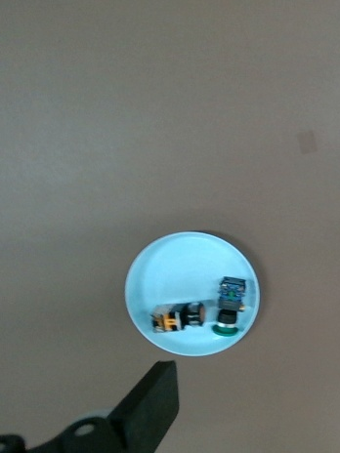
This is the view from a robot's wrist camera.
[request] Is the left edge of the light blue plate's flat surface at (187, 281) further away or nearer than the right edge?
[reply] Further away.
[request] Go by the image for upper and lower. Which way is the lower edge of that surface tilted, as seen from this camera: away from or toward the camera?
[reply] Away.
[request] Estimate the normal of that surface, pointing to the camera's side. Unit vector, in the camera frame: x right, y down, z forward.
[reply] x=-0.28, y=0.15, z=-0.95
